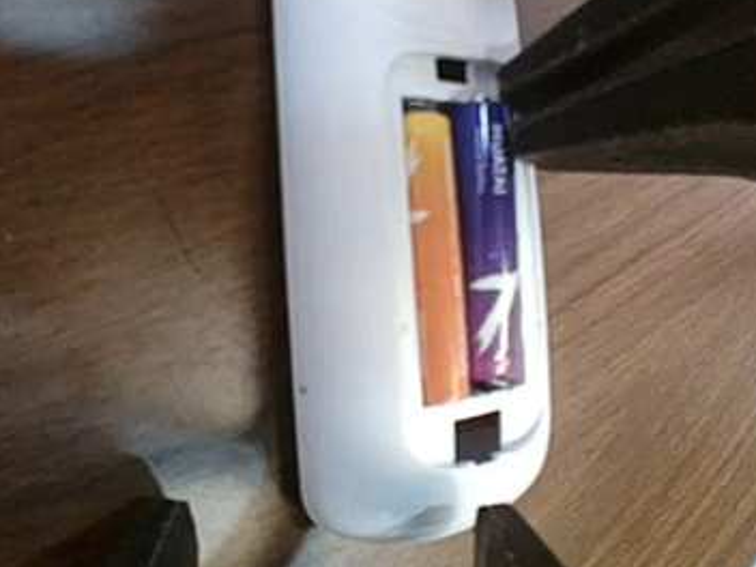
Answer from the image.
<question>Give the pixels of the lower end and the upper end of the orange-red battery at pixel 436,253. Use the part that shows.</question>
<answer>445,404 and 424,102</answer>
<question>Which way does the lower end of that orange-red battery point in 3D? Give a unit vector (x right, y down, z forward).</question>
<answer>x=0.06, y=1.00, z=0.02</answer>
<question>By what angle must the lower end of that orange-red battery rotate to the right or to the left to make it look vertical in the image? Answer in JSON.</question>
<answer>{"turn": "left", "degrees": 4}</answer>
